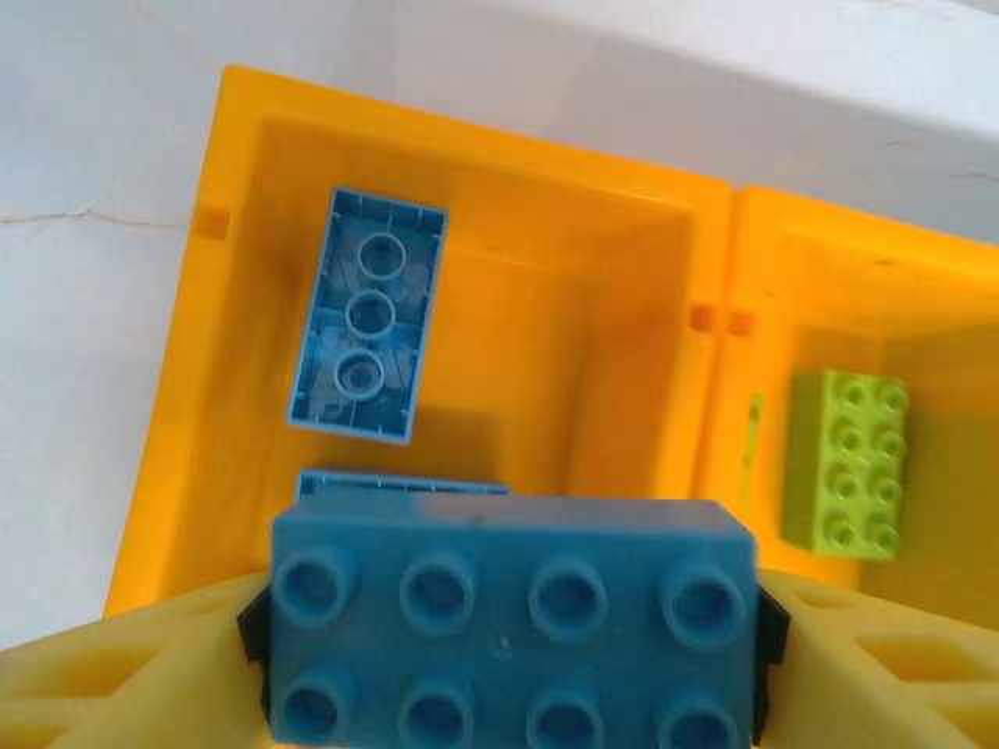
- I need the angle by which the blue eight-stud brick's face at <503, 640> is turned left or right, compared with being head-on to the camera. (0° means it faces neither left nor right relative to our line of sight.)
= Left by 3 deg.
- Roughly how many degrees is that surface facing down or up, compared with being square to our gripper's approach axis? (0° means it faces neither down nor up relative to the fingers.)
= Up by 24 deg.
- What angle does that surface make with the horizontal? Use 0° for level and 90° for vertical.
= 13 deg.
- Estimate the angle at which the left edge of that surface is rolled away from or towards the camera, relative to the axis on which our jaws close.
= Away from the camera by 2 deg.
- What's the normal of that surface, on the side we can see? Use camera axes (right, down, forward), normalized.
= x=-0.05, y=0.03, z=-1.00
